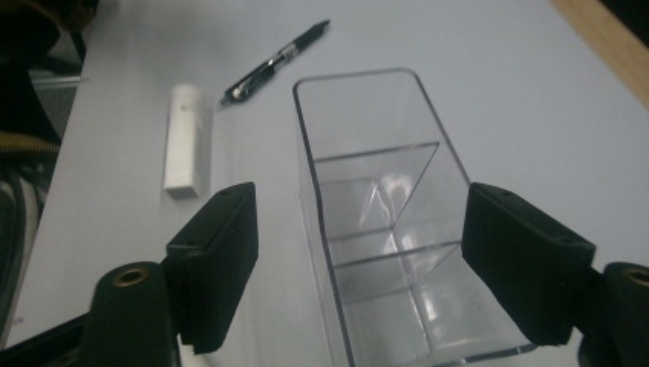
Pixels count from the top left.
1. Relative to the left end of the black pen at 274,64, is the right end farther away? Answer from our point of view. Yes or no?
Yes.
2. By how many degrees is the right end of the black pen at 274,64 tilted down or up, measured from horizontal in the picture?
38 degrees up.
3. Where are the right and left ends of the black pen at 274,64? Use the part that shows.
328,21 and 222,105
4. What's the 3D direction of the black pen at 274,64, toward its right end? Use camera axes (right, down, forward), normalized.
x=0.59, y=-0.68, z=0.43
